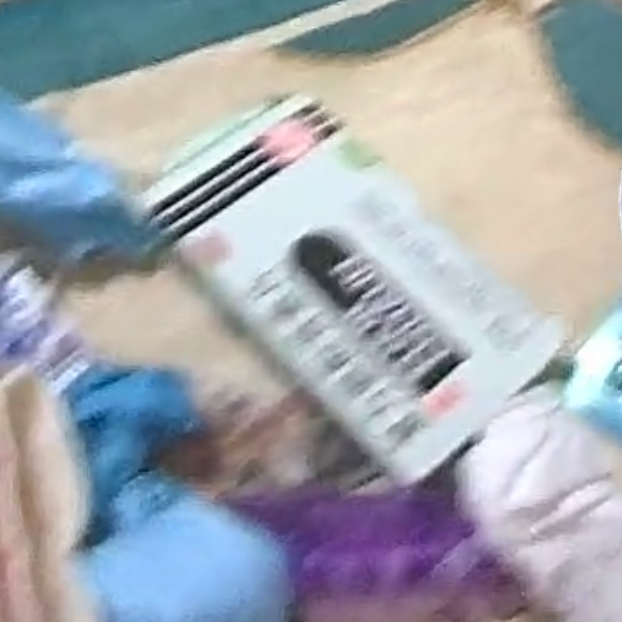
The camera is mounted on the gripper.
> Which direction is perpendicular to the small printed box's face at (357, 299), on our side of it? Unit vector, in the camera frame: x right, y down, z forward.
[0.09, -0.39, -0.91]
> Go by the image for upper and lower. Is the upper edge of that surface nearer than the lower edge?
no
